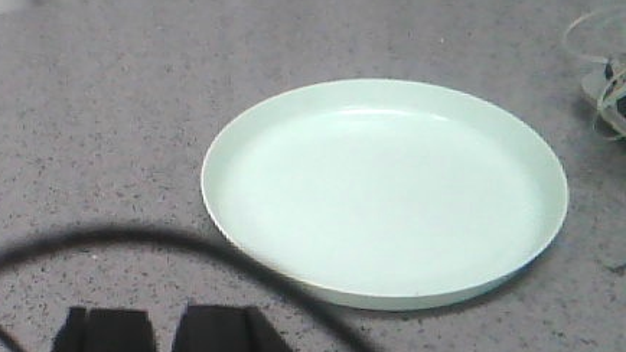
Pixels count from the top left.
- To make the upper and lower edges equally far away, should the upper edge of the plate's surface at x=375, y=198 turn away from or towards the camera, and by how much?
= turn it towards the camera by 50 degrees
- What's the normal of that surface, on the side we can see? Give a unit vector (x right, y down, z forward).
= (0.00, -0.79, -0.62)
